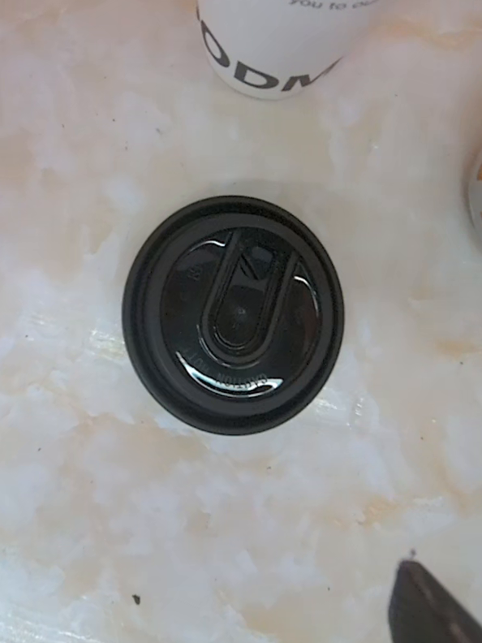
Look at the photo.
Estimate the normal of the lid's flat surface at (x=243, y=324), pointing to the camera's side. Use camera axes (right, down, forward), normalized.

[0.15, 0.05, -0.99]

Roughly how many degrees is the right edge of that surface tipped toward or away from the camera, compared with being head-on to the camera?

away by 9 deg

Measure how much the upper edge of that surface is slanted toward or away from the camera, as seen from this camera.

toward by 3 deg

